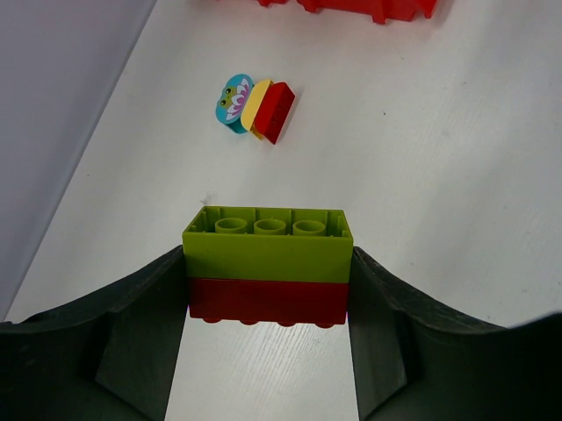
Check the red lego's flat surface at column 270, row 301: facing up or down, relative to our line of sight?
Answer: Down.
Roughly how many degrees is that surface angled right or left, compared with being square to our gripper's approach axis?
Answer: Left by 5°.
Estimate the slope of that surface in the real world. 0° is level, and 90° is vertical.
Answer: 37°.
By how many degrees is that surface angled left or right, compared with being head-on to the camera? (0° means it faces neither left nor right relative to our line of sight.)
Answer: Left by 7°.
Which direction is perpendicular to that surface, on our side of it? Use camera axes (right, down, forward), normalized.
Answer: x=-0.07, y=0.34, z=-0.94
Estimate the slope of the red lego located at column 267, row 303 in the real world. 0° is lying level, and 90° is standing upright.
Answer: 19°.
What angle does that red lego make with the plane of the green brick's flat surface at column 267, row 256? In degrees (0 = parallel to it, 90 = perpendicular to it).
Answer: 1°.
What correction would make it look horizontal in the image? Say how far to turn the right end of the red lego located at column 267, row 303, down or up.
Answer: Turn it up by 2°.
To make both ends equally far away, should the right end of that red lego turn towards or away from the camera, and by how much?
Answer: Turn it away from the camera by 6°.
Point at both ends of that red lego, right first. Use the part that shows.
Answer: column 348, row 305 and column 186, row 299
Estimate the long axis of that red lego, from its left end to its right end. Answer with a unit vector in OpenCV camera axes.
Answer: x=1.00, y=0.01, z=-0.07
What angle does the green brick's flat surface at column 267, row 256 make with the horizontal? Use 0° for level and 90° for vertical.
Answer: 35°.
